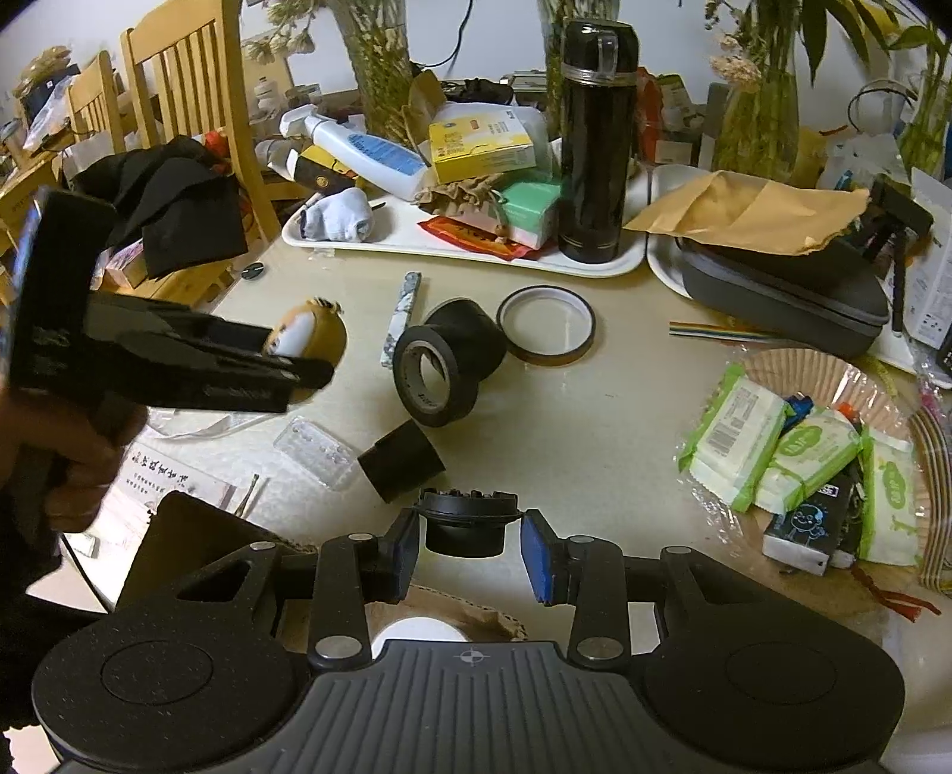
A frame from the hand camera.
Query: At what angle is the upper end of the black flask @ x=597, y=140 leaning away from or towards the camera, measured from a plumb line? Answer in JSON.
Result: {"direction": "towards", "degrees": 2}
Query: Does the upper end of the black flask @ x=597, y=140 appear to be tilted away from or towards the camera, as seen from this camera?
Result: Towards.
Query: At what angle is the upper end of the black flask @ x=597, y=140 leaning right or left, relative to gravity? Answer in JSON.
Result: {"direction": "right", "degrees": 1}
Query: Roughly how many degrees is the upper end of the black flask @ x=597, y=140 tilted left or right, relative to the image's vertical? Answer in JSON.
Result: {"direction": "right", "degrees": 5}
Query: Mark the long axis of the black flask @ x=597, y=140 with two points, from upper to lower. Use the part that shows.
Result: x=604, y=19 and x=584, y=263
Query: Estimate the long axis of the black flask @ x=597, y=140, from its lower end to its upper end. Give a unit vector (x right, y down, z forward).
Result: [-0.08, -0.55, -0.83]
